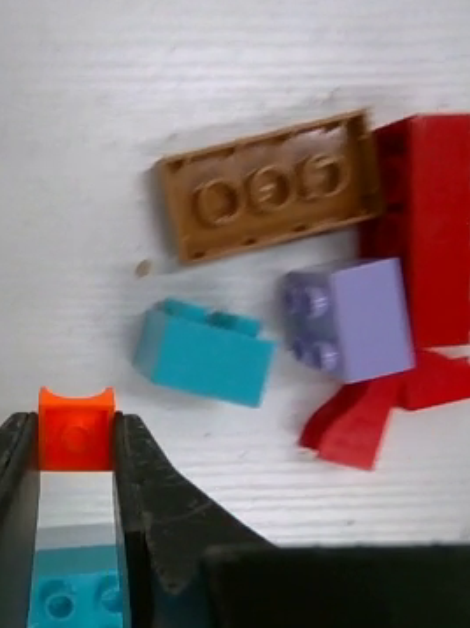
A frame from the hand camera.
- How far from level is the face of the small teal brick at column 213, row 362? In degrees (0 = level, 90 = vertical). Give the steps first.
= Normal (right, down, forward): [0.26, 0.07, -0.96]
Up: [0.29, 0.08, -0.95]
Result: 2°
